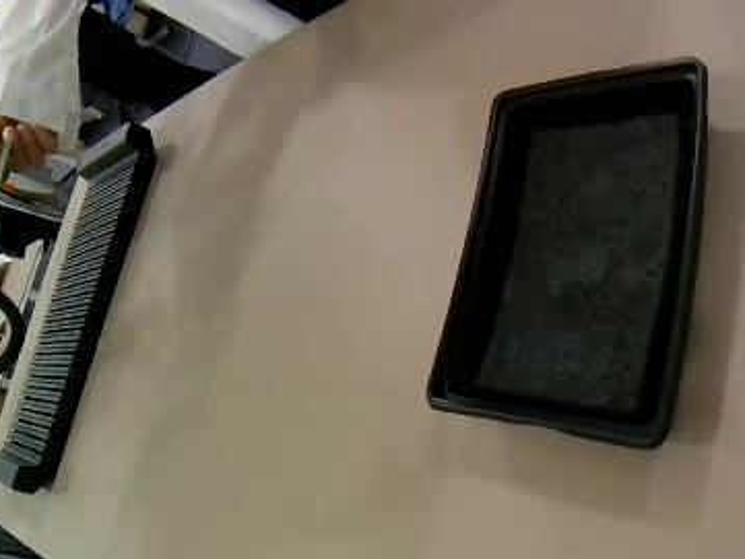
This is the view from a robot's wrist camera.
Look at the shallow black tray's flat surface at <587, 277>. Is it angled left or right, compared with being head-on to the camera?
left

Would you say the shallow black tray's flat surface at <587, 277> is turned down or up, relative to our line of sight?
up

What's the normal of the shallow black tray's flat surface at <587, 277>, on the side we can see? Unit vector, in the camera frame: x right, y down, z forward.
(-0.70, -0.41, -0.59)

